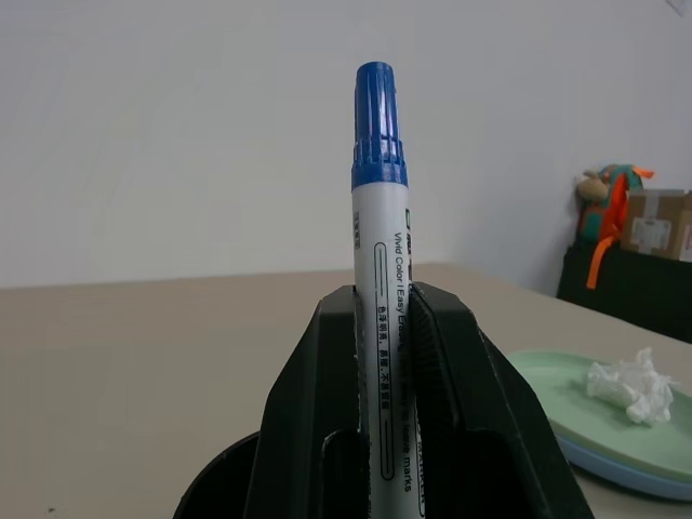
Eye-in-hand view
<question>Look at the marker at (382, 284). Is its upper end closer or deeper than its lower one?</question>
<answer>deeper</answer>
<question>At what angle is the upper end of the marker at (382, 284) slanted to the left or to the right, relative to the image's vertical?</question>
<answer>to the left by 2 deg</answer>
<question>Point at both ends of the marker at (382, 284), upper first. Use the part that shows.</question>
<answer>(373, 62) and (391, 518)</answer>
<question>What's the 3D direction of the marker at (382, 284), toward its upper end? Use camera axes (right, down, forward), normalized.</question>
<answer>(-0.02, -0.98, 0.21)</answer>
